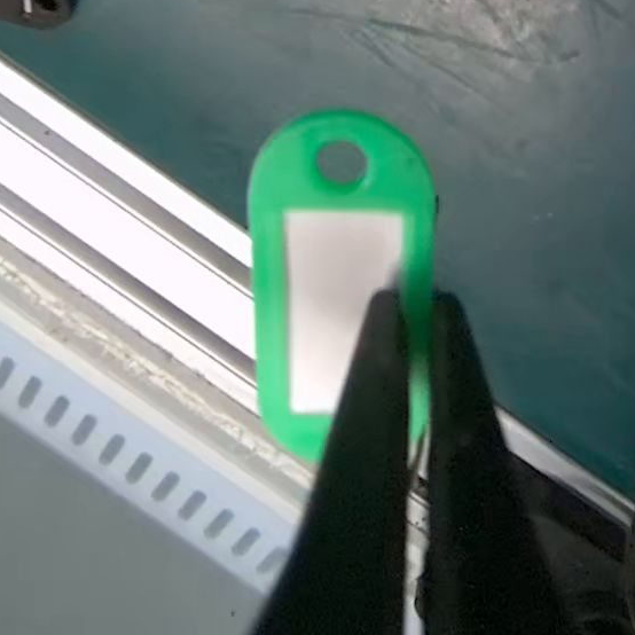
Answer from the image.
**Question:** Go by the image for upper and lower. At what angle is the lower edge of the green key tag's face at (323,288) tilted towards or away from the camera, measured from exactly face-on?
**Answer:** 34 degrees away from the camera

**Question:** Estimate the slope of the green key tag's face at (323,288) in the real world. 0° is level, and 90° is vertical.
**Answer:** 14 degrees

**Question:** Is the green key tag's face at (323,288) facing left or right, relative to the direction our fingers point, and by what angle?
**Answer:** 2 degrees left

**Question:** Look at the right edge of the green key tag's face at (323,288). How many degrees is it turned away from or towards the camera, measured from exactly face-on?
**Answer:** 7 degrees towards the camera

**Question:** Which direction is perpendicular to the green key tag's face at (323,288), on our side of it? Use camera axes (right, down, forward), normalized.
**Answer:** (-0.11, 0.58, -0.81)

